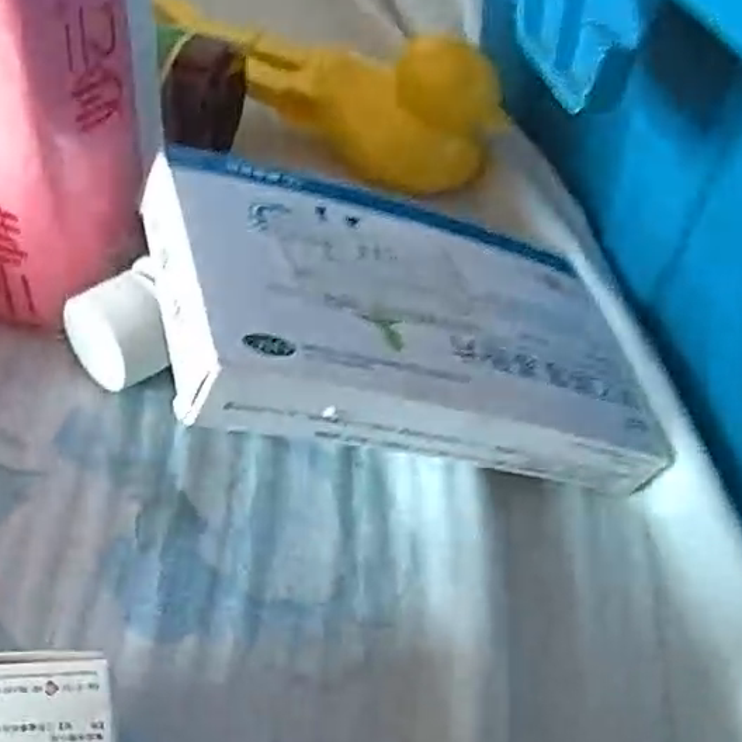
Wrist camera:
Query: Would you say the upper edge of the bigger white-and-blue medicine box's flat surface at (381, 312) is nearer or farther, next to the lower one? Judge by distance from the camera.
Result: farther
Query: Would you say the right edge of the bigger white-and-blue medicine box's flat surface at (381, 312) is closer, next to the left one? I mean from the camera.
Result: no
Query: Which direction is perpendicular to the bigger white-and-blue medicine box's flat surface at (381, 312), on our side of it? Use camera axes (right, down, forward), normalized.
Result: (0.46, -0.62, -0.64)
